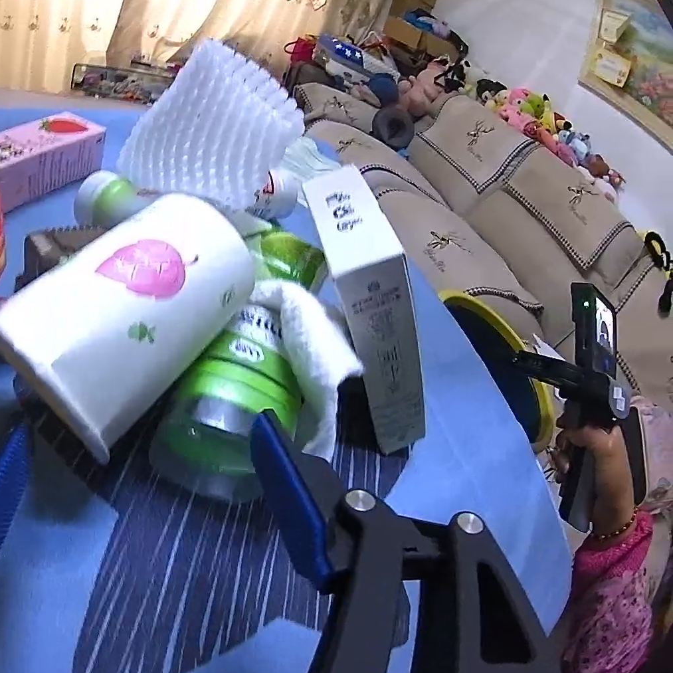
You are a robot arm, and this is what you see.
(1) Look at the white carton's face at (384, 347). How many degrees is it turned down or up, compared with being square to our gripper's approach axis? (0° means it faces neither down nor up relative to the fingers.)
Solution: 20° down
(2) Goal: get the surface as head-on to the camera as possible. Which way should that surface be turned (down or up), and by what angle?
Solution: turn it 40° up
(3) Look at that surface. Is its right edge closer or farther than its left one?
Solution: farther
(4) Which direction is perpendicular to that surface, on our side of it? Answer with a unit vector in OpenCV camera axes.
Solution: [0.21, 0.60, -0.77]
